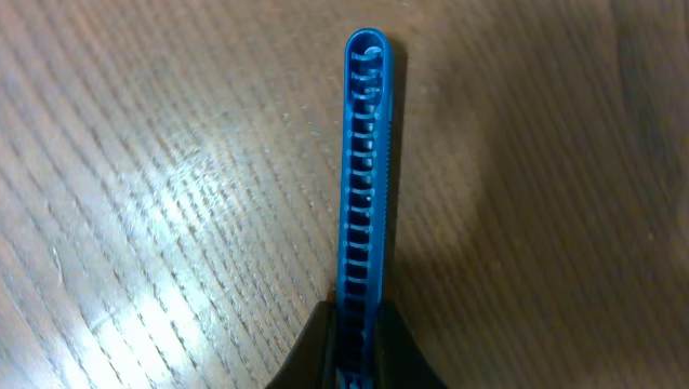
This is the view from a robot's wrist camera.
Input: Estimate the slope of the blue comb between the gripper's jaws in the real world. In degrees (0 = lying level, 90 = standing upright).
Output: 3°
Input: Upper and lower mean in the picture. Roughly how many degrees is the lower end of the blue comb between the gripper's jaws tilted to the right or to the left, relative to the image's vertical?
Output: 3° to the left
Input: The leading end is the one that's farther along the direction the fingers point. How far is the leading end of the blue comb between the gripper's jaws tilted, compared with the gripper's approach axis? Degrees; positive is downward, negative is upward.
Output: -67
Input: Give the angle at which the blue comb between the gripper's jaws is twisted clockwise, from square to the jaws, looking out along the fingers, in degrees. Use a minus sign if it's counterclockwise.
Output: 2
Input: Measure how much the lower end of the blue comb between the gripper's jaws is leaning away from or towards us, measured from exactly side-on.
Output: 6° away from us
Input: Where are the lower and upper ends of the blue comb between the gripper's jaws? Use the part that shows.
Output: x=353, y=388 and x=372, y=28
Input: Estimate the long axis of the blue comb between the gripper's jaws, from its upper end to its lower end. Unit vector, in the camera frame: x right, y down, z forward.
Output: x=-0.05, y=1.00, z=0.05
